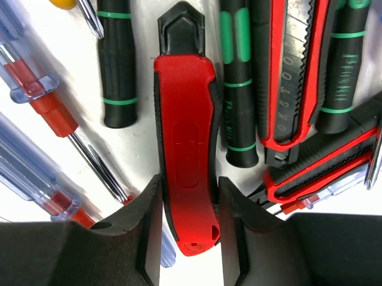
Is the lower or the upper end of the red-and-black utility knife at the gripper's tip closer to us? upper
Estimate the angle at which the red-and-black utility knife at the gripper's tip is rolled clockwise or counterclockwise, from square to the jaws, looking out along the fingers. counterclockwise by 2 deg
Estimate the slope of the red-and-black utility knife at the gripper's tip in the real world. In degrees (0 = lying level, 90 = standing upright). 6 deg
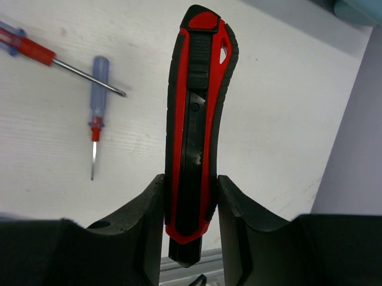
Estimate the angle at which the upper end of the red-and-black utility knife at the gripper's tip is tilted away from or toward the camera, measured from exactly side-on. toward by 6 deg
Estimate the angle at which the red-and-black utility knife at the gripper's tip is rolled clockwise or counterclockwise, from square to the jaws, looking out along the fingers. clockwise by 8 deg
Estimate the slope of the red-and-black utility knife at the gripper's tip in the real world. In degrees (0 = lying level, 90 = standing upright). 8 deg
